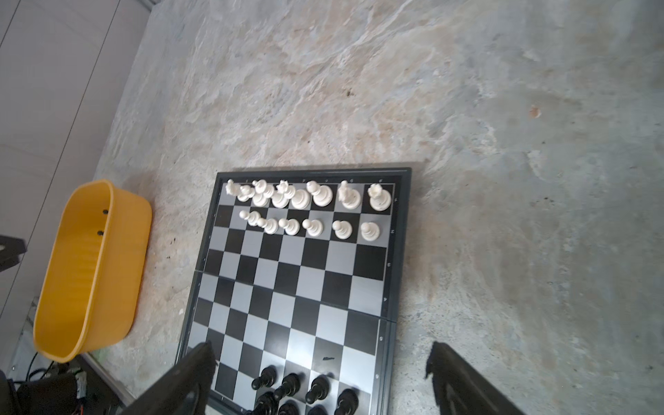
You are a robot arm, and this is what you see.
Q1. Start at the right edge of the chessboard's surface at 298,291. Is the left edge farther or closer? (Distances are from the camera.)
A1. Farther.

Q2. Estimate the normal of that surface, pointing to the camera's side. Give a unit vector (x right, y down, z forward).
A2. [-0.38, -0.26, -0.89]

